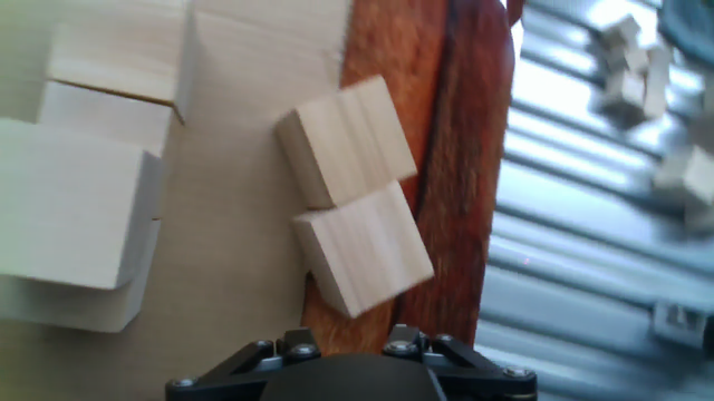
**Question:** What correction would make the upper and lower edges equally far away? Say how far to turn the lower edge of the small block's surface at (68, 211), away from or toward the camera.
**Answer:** Turn it away from the camera by 1°.

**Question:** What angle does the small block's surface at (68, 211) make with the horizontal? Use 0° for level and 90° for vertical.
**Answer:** 2°.

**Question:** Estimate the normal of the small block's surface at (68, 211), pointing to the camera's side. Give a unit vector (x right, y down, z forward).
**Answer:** [0.23, -0.04, -0.97]

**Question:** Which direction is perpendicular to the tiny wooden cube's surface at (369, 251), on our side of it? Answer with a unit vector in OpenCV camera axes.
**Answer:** [0.29, -0.03, -0.96]

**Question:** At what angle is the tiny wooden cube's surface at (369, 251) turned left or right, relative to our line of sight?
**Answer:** Right by 19°.

